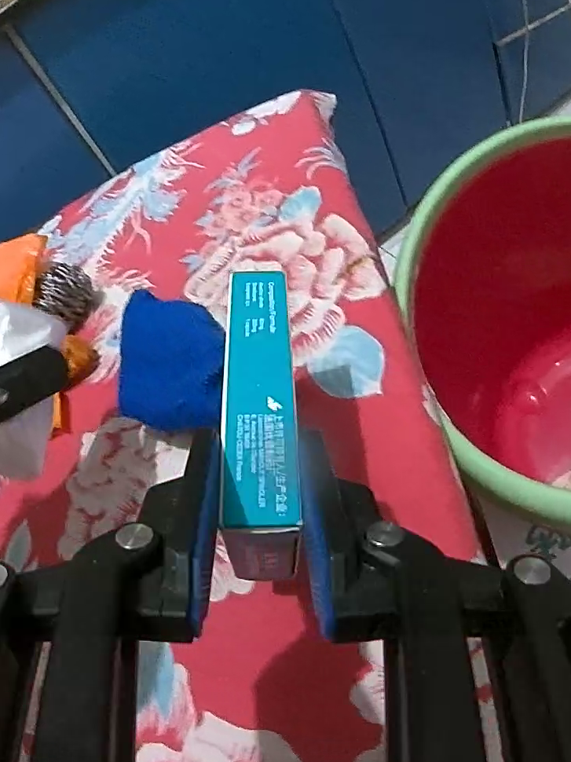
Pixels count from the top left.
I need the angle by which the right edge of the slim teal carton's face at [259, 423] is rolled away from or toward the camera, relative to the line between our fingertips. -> 4 degrees toward.
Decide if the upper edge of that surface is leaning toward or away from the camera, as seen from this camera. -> Away.
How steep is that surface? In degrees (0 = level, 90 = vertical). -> 23 degrees.
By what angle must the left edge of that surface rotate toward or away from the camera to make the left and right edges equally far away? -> Turn it 4 degrees toward the camera.
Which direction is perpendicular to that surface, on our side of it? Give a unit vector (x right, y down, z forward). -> [-0.02, -0.63, -0.78]
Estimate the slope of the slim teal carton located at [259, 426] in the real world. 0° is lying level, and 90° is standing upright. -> 2 degrees.
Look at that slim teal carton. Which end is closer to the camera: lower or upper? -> Lower.
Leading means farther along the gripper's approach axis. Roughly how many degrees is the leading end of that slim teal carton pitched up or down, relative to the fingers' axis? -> 30 degrees up.
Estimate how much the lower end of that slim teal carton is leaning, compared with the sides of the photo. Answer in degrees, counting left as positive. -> -2
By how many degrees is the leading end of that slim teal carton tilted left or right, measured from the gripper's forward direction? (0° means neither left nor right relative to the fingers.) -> 2 degrees left.
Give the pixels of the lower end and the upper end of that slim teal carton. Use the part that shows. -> [265, 580] and [254, 270]
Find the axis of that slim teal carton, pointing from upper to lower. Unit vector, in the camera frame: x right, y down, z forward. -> [0.06, 0.79, -0.62]
